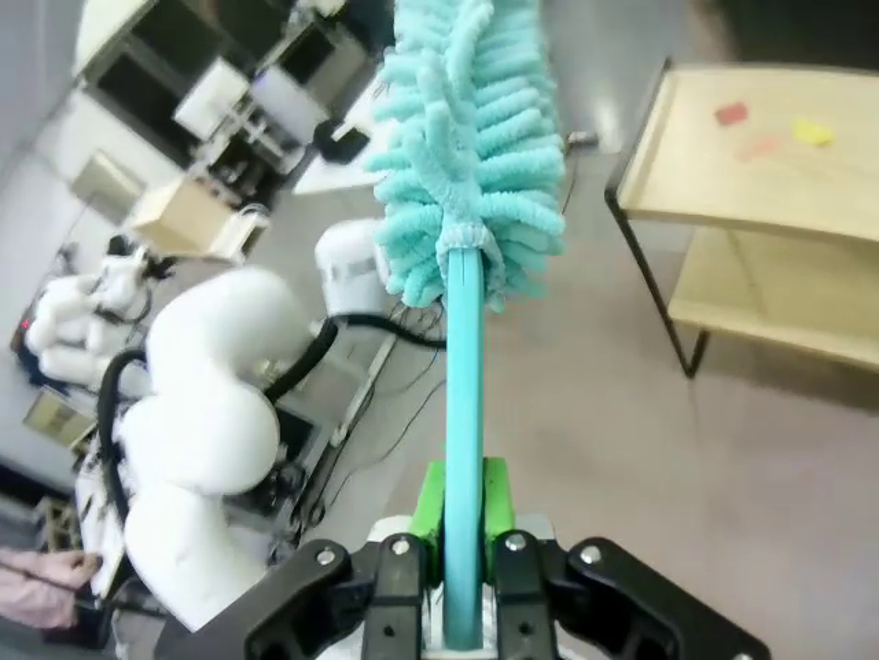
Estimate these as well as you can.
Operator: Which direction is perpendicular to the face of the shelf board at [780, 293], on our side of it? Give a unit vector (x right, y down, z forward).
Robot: (-0.57, -0.48, -0.67)
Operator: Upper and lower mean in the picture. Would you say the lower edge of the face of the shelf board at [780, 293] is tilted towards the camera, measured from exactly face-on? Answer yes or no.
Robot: yes
